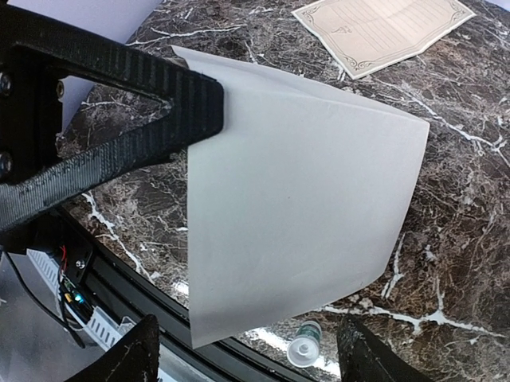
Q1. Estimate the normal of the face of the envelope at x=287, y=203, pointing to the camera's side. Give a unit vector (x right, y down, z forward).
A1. x=0.45, y=0.28, z=-0.84

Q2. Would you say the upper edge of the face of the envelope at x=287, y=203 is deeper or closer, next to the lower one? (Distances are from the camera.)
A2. Closer

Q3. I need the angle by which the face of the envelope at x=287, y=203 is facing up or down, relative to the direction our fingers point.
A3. Up by 7 degrees

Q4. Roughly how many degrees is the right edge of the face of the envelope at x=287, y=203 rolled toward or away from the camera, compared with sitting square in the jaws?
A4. Away by 26 degrees

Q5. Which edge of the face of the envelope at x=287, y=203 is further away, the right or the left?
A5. Right

